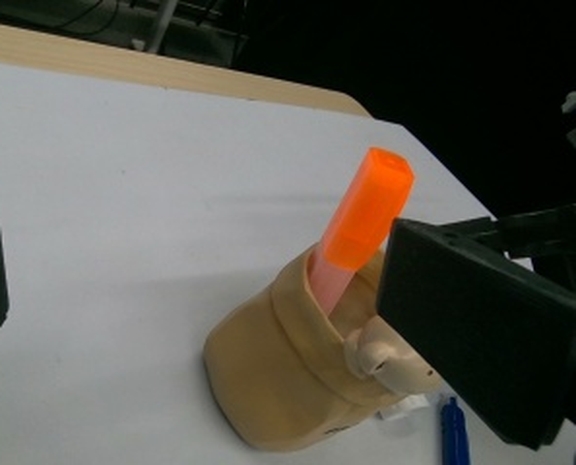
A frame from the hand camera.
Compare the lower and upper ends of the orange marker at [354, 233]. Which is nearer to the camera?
Upper.

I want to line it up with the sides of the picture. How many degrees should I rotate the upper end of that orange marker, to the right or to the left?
Turn it left by 31°.

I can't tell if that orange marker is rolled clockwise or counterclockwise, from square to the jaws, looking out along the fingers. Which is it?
CW.

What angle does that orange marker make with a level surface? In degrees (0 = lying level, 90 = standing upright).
73°.

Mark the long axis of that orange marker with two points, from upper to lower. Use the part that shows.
[402, 156] and [310, 305]

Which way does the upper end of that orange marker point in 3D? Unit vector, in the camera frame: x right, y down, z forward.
(0.41, -0.82, -0.40)

